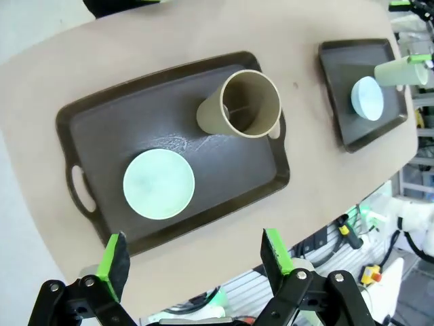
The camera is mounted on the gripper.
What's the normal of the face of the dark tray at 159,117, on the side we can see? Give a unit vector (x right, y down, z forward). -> [0.32, 0.07, -0.94]
